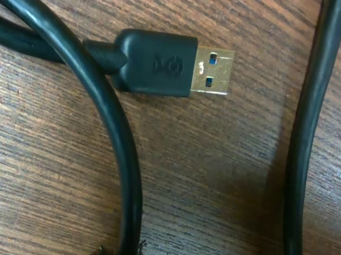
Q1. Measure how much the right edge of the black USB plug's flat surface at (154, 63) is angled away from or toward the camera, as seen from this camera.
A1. 15 degrees away from the camera

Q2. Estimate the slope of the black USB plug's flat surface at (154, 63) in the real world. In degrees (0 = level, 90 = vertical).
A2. 2 degrees

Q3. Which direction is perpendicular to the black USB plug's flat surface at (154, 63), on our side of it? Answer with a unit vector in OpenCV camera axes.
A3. (0.31, 0.22, -0.92)

